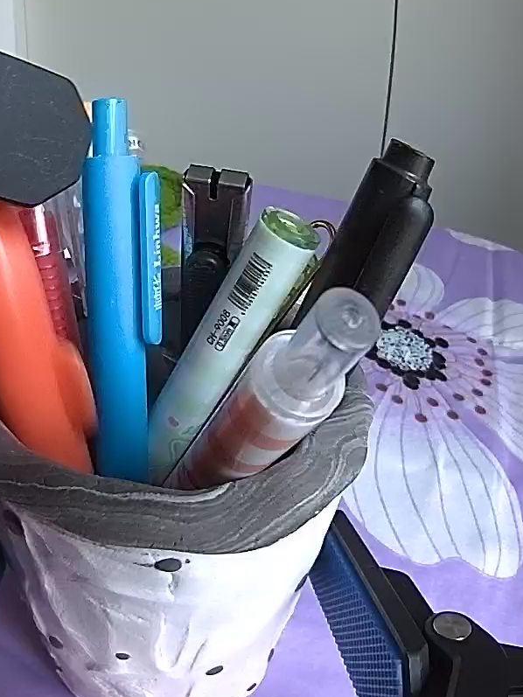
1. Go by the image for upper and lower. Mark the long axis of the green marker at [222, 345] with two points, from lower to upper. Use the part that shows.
[141, 473] and [301, 217]
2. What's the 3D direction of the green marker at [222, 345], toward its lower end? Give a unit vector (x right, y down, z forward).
[-0.51, 0.77, 0.39]
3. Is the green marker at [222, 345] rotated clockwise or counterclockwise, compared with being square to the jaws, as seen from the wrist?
CW
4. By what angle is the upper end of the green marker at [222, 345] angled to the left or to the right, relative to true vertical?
right by 25°
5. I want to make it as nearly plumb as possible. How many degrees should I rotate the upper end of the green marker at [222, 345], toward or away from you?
turn it toward me by 6°
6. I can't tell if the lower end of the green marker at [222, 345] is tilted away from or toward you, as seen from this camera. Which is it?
away
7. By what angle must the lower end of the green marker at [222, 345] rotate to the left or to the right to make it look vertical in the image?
turn it right by 32°
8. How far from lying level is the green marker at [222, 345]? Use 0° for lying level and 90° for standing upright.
64°
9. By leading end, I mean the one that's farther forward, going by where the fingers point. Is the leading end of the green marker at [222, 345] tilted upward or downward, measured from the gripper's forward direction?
down
